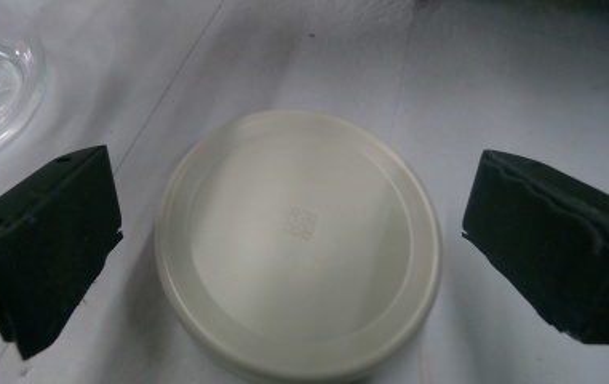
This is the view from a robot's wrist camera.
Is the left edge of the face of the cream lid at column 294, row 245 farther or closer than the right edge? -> closer
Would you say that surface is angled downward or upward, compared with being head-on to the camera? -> upward
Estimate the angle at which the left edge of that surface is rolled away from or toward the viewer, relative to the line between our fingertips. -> toward the viewer by 4 degrees
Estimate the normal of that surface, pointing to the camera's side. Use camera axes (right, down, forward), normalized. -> [0.15, -0.47, -0.87]
